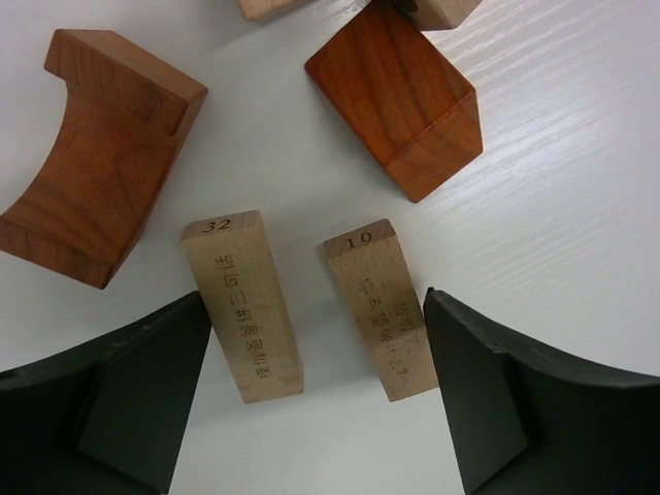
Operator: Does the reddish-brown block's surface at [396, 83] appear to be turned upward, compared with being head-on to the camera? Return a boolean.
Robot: True
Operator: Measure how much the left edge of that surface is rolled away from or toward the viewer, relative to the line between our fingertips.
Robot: 21 deg away.
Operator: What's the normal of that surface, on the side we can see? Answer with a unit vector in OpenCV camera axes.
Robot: [-0.36, -0.11, -0.93]
